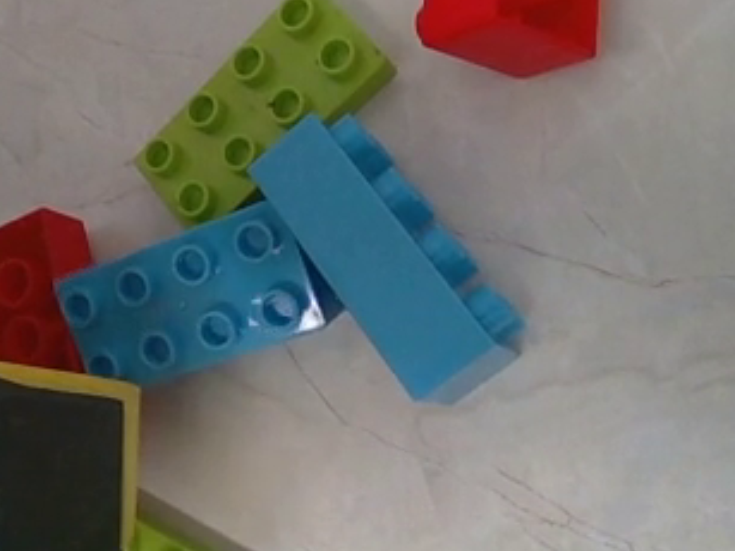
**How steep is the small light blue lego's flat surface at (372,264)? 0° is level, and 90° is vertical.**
1°.

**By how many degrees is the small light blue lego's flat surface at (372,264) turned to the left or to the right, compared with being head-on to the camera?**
16° to the left.

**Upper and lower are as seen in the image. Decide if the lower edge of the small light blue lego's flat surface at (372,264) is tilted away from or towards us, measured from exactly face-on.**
Towards us.

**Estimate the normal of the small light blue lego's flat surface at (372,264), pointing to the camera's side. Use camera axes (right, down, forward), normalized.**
x=-0.28, y=-0.16, z=-0.95

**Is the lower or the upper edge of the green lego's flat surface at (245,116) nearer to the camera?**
The lower edge.

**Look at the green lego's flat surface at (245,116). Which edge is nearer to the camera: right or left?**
The right edge.

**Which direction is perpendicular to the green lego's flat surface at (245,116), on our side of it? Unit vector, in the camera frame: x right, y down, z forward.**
x=-0.29, y=-0.16, z=-0.94

